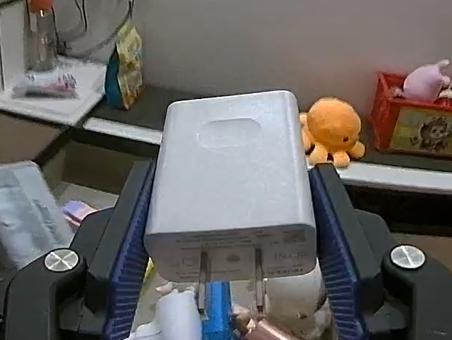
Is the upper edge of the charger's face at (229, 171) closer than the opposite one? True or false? False
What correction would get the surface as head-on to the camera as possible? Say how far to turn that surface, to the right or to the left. Turn it 11° right
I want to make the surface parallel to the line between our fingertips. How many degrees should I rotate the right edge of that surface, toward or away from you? Turn it 8° away from me
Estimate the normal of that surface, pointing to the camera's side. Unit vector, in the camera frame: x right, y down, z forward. [-0.14, -0.68, -0.71]
